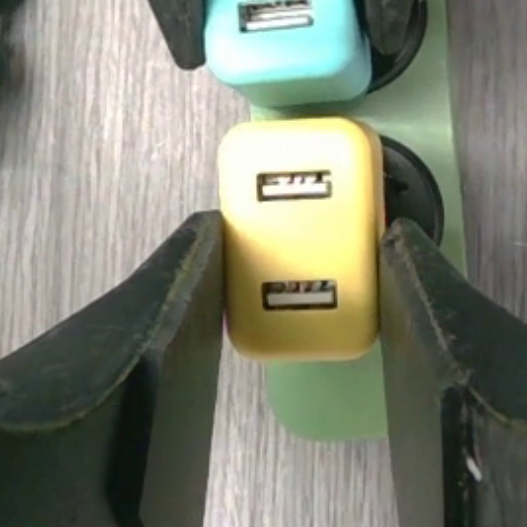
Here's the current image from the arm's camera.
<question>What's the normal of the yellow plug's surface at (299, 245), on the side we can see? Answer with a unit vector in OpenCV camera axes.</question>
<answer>[-0.11, 0.09, -0.99]</answer>
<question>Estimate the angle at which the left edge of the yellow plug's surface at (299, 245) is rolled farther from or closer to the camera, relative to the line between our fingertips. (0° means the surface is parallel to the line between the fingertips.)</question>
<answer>3° farther.</answer>
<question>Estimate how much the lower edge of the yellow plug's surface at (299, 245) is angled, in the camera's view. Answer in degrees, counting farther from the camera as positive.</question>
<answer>4</answer>
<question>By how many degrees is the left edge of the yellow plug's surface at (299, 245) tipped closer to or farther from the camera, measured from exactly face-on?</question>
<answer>4° farther.</answer>
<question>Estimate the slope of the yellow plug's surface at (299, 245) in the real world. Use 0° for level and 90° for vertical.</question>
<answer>2°.</answer>
